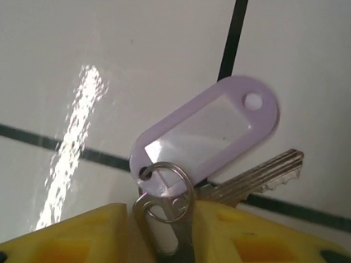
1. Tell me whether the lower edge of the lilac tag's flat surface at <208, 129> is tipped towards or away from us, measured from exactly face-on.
Towards us.
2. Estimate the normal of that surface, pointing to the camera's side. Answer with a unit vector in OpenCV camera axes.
x=-0.05, y=-0.13, z=-0.99
